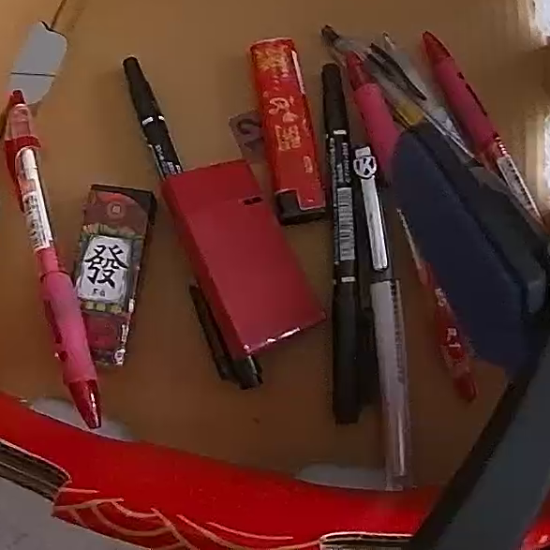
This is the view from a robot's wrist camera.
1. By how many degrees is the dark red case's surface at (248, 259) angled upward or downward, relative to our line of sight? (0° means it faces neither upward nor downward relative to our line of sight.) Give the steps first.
Normal (right, down, forward): [0.36, -0.33, -0.88]
Result: 22 degrees upward.
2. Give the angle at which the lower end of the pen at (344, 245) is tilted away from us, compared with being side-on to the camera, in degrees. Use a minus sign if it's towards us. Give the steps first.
Ends: lower (344, 424); upper (331, 63)
Axis, upper to lower (right, down, forward): [0.01, 0.99, -0.14]
Result: -11
